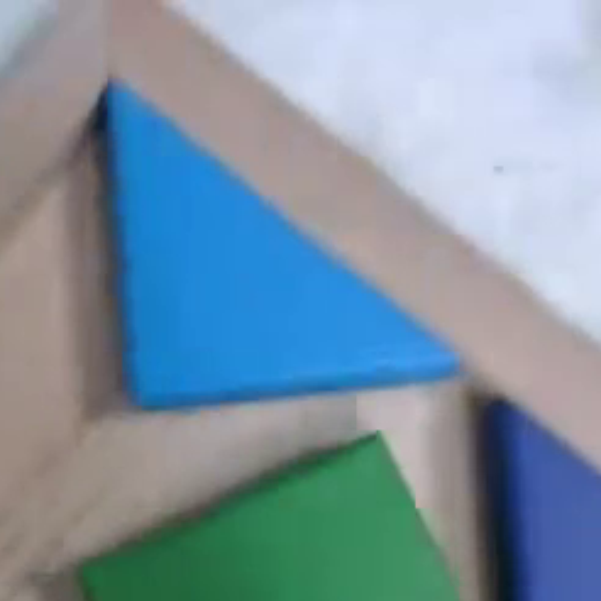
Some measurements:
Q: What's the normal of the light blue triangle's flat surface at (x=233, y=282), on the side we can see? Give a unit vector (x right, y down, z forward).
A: (0.08, -0.23, -0.97)
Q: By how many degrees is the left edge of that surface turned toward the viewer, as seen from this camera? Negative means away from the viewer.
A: 1
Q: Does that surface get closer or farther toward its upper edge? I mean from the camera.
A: farther
